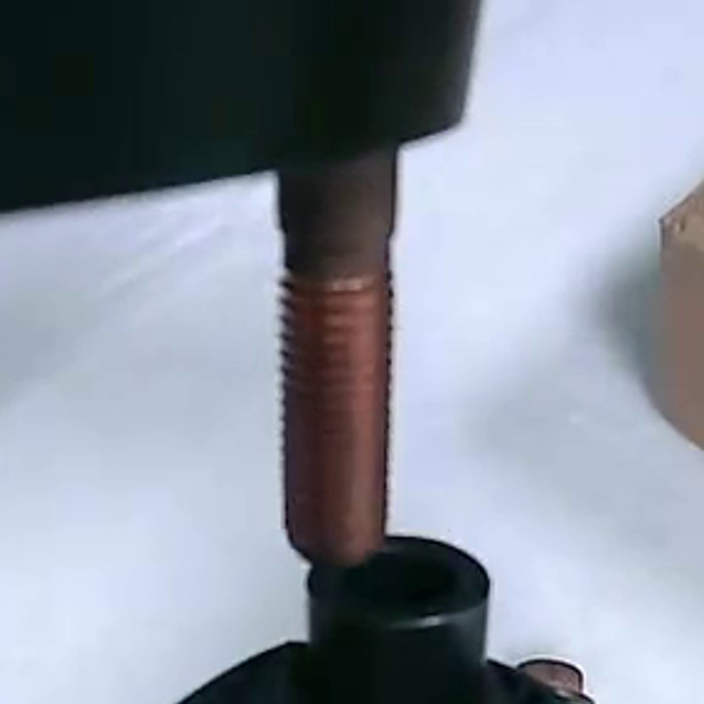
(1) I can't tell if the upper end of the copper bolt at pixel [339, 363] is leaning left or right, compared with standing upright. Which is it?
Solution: Right
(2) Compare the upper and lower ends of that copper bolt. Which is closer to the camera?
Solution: The upper end
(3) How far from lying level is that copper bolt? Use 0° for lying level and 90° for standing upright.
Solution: 64°
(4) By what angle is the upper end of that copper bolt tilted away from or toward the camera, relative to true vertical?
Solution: Away from the camera by 21°
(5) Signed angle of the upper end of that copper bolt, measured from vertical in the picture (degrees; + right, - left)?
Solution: 0
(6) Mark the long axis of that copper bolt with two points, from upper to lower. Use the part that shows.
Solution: [337, 148] and [340, 564]
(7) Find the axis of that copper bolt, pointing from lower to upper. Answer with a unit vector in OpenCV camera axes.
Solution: [0.01, -0.91, -0.42]
